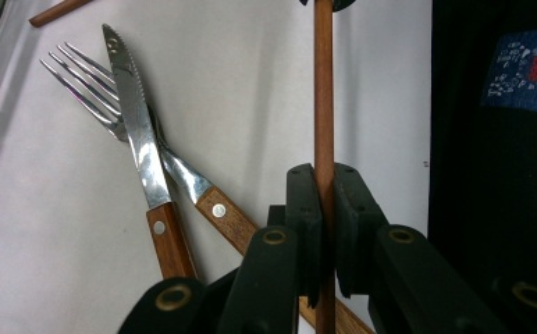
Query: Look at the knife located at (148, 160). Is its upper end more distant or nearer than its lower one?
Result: more distant
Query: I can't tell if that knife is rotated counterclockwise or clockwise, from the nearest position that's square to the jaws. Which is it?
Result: CCW
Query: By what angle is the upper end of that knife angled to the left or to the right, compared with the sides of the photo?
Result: 14 degrees left
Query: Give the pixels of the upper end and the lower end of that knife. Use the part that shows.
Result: (114, 25) and (180, 283)
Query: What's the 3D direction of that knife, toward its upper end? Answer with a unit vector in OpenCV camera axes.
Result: [-0.33, -0.90, 0.29]
